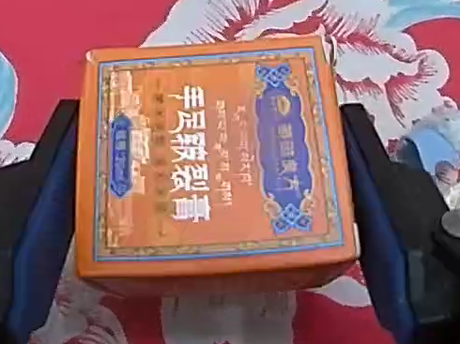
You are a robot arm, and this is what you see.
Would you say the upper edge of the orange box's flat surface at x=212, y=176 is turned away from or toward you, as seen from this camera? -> Away
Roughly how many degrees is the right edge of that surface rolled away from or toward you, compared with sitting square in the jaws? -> 4° toward
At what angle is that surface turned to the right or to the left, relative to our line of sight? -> 4° left
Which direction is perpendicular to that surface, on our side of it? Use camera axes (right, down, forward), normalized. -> [-0.04, -0.29, -0.96]
